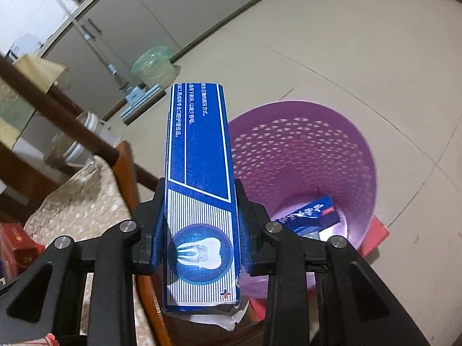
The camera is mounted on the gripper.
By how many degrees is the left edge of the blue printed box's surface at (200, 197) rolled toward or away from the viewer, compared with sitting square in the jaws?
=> 1 degree away from the viewer.
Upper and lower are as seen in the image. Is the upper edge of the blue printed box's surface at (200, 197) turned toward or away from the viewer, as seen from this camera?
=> Away from the viewer.
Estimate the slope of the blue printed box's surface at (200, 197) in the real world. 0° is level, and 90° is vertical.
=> 32 degrees.
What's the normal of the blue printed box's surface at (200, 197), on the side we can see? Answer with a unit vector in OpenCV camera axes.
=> x=0.11, y=-0.40, z=-0.91
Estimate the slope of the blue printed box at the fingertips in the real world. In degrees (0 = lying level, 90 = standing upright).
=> 5 degrees.
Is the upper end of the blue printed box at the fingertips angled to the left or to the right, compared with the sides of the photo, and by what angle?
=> 0 degrees.
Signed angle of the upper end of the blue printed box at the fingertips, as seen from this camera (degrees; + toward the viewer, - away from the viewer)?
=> -23
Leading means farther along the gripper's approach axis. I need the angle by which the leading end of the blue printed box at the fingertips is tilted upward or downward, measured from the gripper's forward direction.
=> 39 degrees upward.
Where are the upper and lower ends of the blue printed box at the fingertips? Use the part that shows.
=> (200, 83) and (198, 311)
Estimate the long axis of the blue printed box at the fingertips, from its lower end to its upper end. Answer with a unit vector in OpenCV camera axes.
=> x=-0.07, y=-0.91, z=0.41
